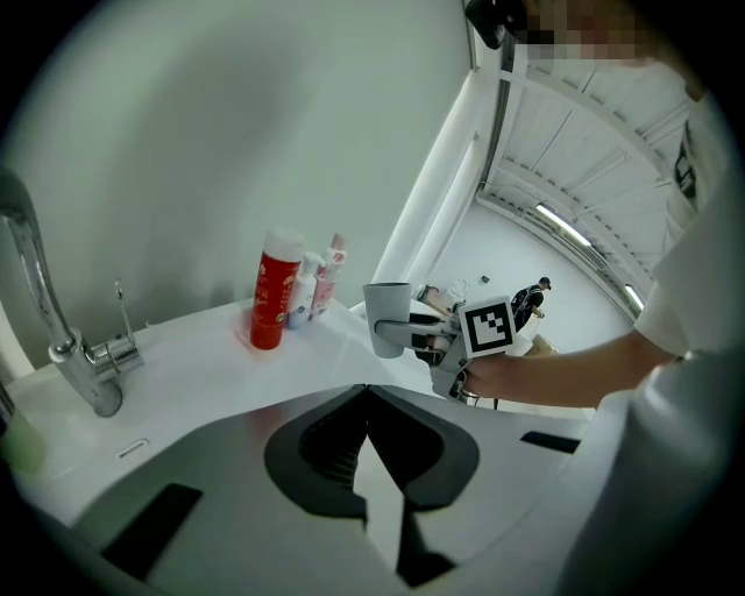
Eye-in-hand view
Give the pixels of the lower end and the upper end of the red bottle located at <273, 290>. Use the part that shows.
<264, 350> and <287, 231>
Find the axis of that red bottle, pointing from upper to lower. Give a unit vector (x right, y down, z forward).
x=-0.41, y=0.83, z=0.37
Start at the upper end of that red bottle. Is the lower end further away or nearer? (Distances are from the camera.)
Further away
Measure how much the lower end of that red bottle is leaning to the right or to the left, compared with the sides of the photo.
To the left by 11°
